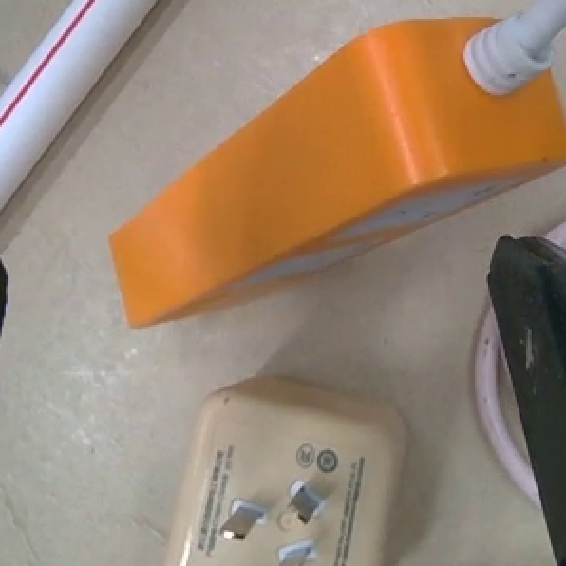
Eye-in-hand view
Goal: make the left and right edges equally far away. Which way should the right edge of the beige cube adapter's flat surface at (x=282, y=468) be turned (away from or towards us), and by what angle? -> turn it 9° away from us
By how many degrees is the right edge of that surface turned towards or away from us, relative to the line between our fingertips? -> 8° towards us
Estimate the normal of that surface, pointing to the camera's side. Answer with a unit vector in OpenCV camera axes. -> x=-0.16, y=-0.06, z=-0.99
